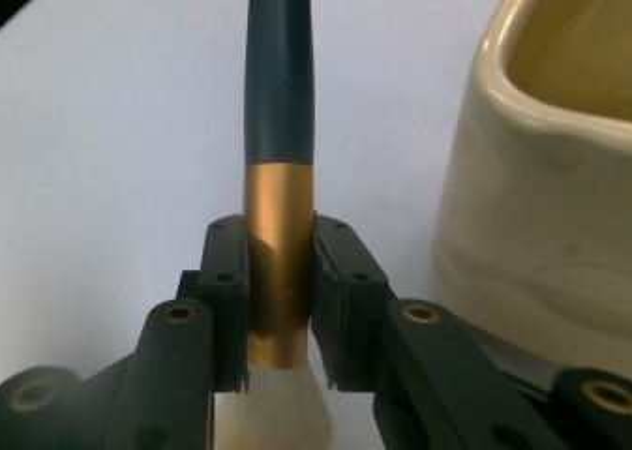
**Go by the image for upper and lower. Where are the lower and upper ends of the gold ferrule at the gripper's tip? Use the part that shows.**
(280, 367) and (278, 164)

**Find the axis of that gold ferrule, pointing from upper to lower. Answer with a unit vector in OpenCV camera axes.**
[0.01, 1.00, -0.02]

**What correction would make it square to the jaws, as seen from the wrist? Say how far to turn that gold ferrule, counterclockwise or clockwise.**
Turn it 1° CW

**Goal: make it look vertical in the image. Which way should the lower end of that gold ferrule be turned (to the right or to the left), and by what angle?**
Turn it 1° left

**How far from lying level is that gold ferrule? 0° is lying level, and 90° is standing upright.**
28°

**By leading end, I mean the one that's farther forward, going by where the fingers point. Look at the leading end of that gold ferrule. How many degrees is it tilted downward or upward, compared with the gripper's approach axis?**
71° up

